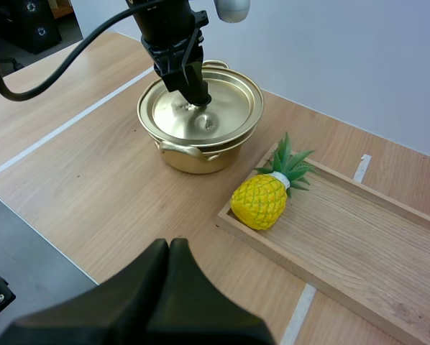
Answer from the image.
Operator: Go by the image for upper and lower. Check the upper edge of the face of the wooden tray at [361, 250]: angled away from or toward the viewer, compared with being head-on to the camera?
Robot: Away.
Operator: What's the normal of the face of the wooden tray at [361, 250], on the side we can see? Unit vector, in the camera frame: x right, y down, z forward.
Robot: x=0.06, y=-0.63, z=-0.77
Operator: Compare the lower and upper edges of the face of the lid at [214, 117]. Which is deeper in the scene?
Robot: Upper.
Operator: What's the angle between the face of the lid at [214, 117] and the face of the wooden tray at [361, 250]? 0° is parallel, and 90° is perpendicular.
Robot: 4 degrees.
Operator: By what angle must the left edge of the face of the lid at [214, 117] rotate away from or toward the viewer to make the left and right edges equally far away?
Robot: Turn it toward the viewer by 1 degree.
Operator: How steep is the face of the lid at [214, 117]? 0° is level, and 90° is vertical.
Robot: 4 degrees.
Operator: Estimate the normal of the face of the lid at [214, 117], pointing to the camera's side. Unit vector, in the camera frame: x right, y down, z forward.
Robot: x=-0.01, y=-0.62, z=-0.78
